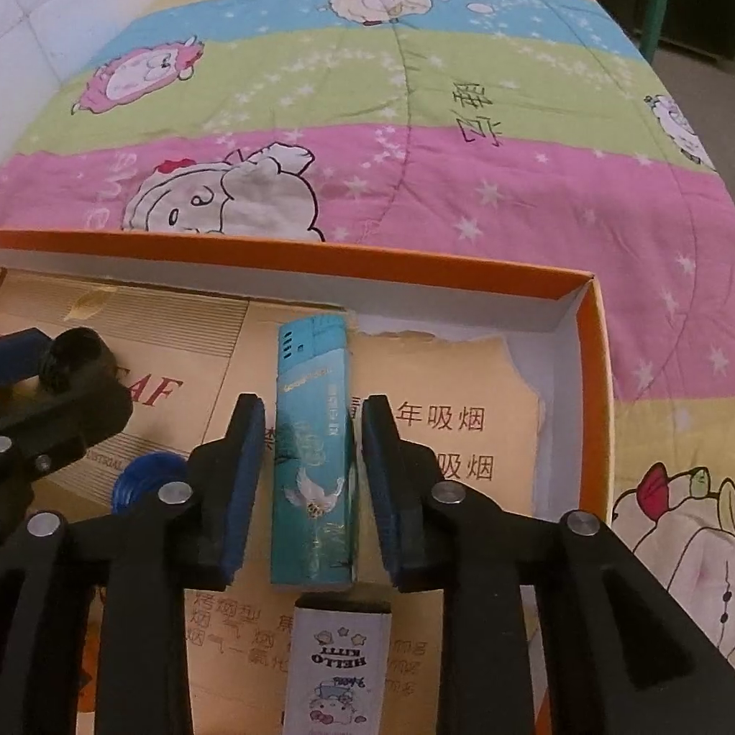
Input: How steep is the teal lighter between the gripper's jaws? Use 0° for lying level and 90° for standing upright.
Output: 1°
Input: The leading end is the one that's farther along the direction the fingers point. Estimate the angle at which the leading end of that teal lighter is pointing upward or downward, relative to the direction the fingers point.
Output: 41° up
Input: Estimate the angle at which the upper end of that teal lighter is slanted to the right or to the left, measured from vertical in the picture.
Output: 1° right
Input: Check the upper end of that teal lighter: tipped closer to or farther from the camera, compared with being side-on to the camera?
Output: Farther
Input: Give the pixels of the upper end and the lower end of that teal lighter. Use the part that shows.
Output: (314, 313) and (312, 588)
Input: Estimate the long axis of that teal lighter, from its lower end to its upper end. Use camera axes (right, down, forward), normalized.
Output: x=-0.05, y=-0.91, z=0.41
